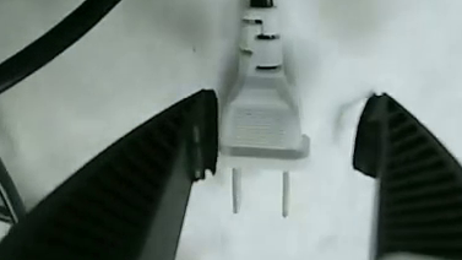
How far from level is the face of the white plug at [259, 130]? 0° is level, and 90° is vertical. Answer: 7 degrees
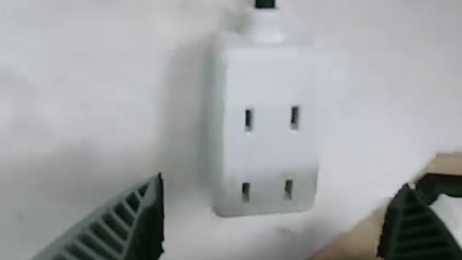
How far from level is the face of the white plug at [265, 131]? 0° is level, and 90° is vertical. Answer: 7 degrees
